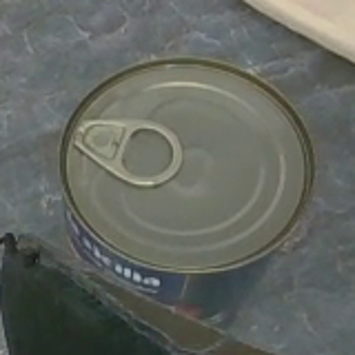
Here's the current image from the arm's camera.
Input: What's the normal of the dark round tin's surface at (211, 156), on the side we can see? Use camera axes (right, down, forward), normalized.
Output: x=0.11, y=-0.35, z=-0.93
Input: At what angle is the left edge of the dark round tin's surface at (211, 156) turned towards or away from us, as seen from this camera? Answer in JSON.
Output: {"direction": "towards", "degrees": 8}
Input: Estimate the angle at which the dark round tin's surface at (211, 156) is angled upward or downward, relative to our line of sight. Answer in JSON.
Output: {"direction": "up", "degrees": 22}
